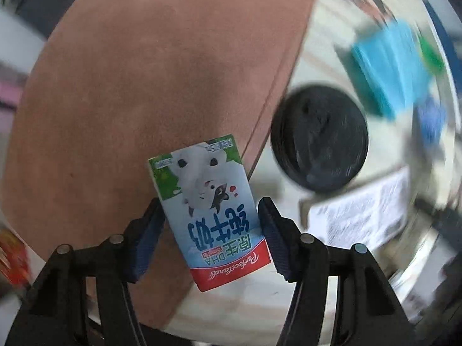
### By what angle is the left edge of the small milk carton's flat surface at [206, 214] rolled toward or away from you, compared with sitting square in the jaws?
Toward by 7°.

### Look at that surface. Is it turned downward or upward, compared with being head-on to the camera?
Down.

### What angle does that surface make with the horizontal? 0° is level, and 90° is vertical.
7°.

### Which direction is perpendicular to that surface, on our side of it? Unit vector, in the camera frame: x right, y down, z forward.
(0.23, 0.08, -0.97)

